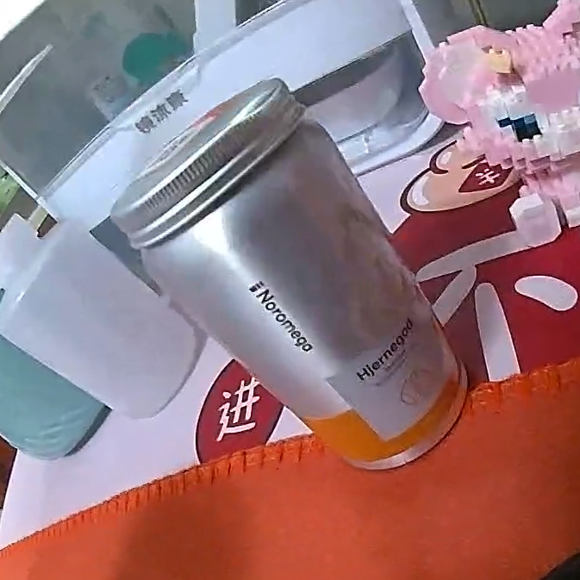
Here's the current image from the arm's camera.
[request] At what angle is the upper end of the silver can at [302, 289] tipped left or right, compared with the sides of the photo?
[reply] Left by 38°.
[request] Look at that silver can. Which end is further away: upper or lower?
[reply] Lower.
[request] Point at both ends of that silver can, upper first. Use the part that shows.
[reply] [183, 132] and [430, 448]
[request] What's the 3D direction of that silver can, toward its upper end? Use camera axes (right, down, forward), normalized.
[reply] [-0.58, -0.71, -0.39]
